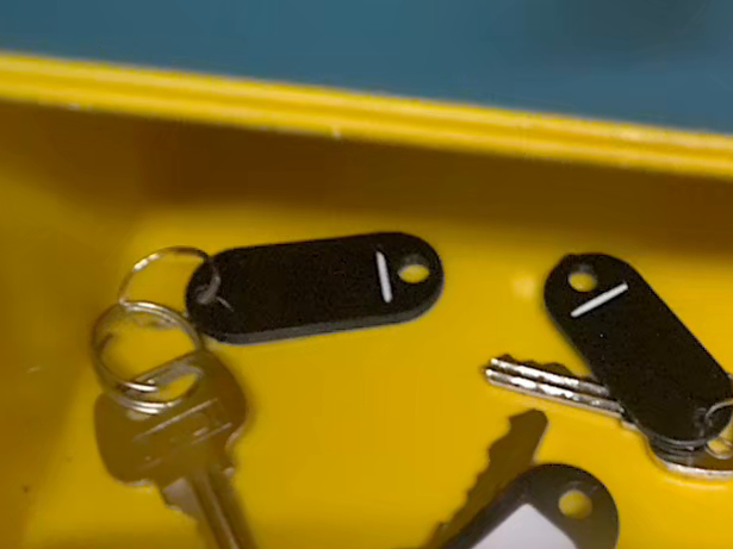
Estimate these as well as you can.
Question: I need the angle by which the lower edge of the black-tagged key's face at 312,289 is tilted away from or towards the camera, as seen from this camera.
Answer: 36 deg towards

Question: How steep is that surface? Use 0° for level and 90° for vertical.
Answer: 6 deg

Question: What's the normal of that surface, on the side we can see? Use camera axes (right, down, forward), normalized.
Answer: x=-0.07, y=-0.61, z=-0.79

